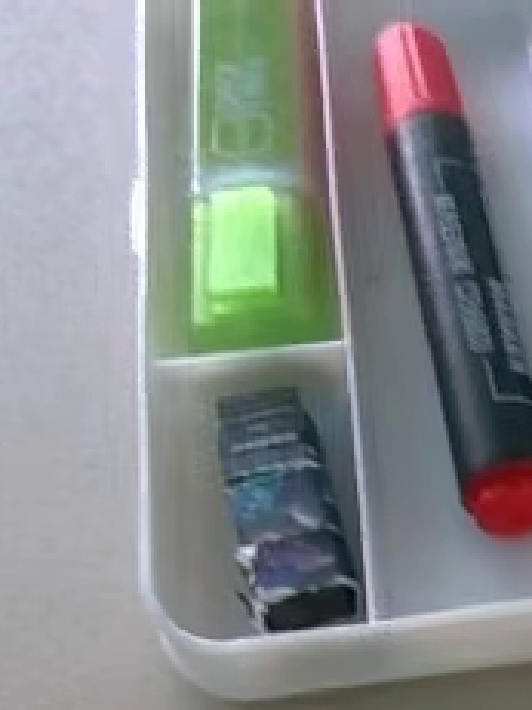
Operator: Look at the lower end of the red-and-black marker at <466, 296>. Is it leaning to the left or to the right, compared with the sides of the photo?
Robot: to the right
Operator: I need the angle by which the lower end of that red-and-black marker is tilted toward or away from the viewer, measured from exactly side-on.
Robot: 45° toward the viewer
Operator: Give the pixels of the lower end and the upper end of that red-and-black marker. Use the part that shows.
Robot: <521, 534> and <403, 22>
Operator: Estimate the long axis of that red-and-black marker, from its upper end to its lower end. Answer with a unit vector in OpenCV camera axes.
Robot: [0.08, 0.75, -0.66]
